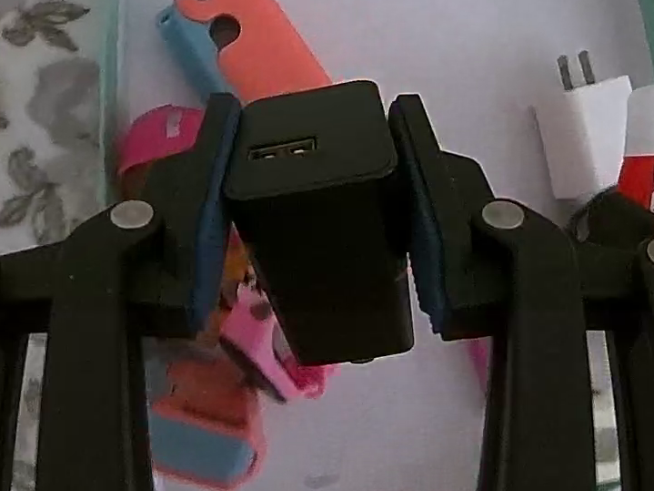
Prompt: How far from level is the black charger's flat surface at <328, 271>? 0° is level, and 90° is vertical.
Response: 38°

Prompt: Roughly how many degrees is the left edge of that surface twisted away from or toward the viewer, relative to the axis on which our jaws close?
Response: 0°

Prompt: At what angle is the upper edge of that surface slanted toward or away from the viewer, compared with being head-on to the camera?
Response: toward the viewer by 46°

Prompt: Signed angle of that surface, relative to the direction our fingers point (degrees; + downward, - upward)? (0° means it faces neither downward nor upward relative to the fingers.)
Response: -1

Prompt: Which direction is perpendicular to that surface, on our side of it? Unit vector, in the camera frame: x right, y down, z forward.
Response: [0.04, 0.68, -0.73]

